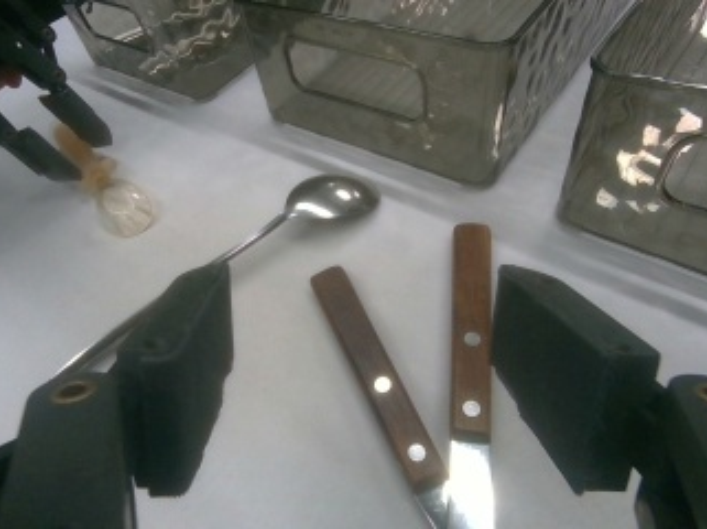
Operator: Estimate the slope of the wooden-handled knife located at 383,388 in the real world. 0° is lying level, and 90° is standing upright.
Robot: 0 degrees
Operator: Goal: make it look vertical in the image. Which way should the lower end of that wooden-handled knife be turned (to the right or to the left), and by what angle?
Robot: turn it left by 27 degrees
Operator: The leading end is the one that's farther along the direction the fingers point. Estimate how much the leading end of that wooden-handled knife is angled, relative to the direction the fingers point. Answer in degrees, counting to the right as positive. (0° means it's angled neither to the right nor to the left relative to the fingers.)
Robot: -23
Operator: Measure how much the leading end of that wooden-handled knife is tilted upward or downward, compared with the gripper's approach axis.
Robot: up by 30 degrees
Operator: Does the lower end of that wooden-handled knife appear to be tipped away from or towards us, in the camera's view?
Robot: towards
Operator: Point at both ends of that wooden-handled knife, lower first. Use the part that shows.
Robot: 451,524 and 324,271
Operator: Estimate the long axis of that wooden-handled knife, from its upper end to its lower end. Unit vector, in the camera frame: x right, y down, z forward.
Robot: x=0.39, y=0.70, z=-0.60
